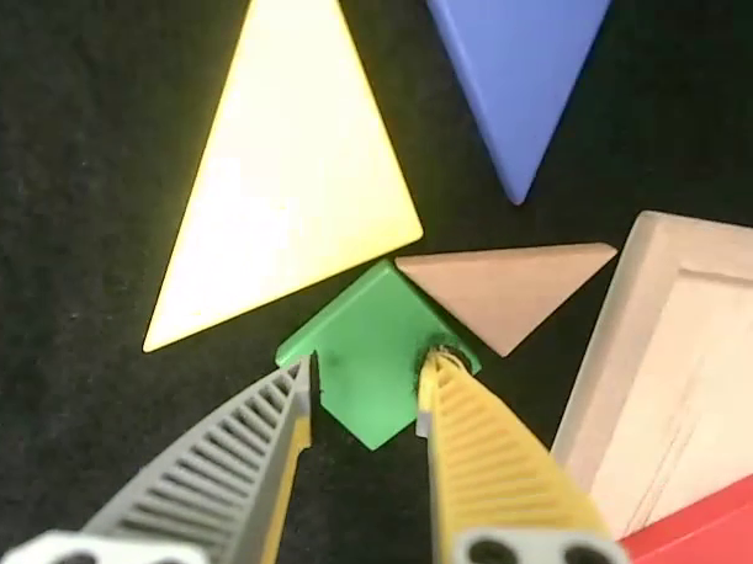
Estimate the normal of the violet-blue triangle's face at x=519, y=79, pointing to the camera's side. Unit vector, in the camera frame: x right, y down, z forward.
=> [0.03, 0.36, -0.93]
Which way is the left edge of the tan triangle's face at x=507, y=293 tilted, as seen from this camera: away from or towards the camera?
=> towards the camera
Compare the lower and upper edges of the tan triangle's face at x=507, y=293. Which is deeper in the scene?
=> the lower edge
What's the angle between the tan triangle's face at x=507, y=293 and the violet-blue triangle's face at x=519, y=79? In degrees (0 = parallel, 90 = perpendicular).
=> 8 degrees
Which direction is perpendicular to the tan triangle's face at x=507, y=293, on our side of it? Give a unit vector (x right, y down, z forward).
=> [0.17, 0.32, -0.93]
